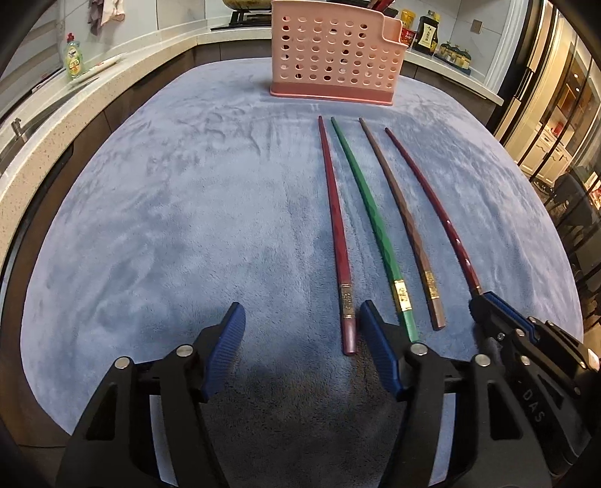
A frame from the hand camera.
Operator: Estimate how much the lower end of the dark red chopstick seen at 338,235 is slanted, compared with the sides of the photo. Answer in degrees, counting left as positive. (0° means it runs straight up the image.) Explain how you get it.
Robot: Ends: lower 350,354; upper 319,116
Result: -7
